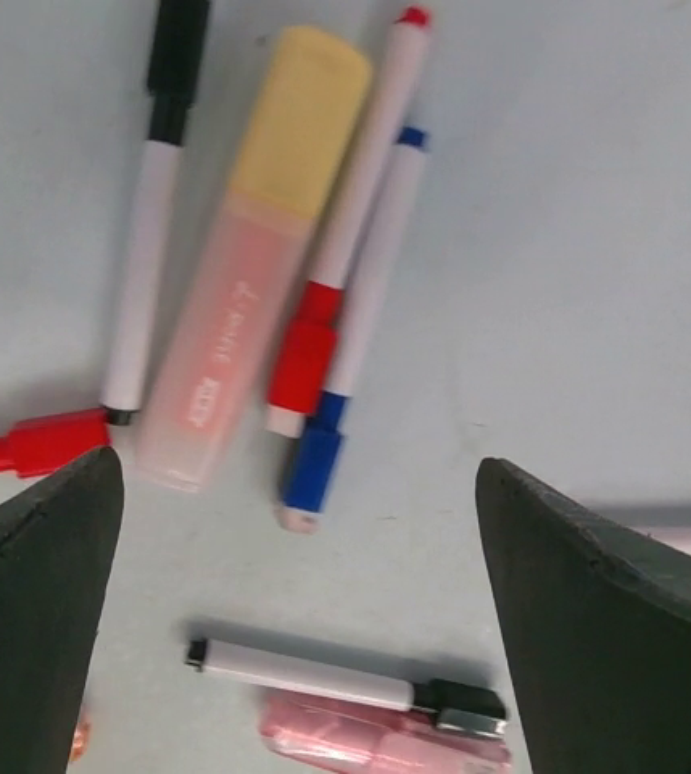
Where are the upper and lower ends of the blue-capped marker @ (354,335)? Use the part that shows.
(417,128) and (293,531)
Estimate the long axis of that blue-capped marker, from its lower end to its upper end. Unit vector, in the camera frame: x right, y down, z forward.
(0.29, -0.95, -0.08)
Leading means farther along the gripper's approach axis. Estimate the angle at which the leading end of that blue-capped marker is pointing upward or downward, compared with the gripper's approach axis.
Up by 46 degrees.
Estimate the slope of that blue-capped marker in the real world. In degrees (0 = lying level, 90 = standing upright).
5 degrees.
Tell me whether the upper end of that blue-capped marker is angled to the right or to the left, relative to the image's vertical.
Right.
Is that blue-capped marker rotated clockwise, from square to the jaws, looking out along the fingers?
Yes.
